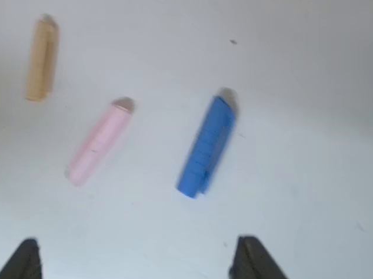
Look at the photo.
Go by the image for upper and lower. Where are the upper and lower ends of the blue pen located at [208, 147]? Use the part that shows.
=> [229, 99] and [187, 196]
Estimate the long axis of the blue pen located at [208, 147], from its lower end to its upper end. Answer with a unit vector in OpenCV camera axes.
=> x=0.44, y=-0.90, z=-0.04
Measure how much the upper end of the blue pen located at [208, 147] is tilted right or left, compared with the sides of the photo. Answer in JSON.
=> {"direction": "right", "degrees": 23}
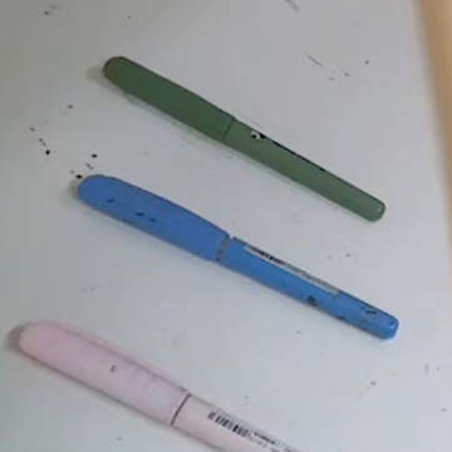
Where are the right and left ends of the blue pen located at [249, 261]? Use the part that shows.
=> [396, 332] and [81, 179]
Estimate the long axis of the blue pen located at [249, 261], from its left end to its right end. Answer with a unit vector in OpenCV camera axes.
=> x=0.88, y=0.46, z=-0.11
